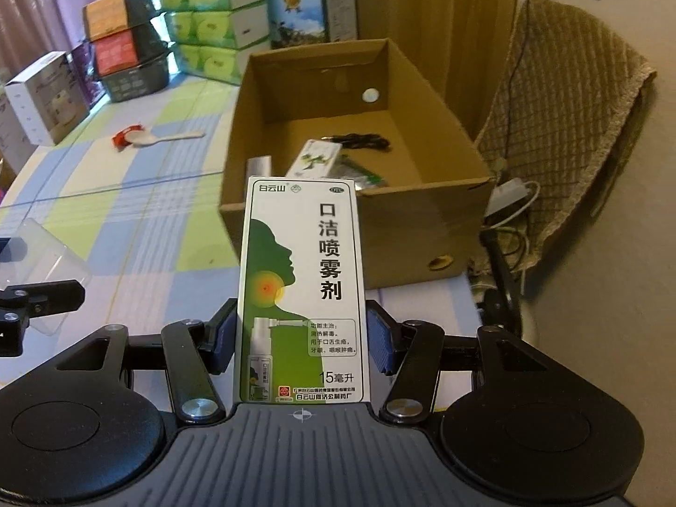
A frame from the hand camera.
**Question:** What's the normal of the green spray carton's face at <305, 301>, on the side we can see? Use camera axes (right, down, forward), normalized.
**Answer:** x=0.14, y=-0.45, z=-0.88

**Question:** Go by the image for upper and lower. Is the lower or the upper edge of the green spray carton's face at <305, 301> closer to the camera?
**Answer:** The lower edge.

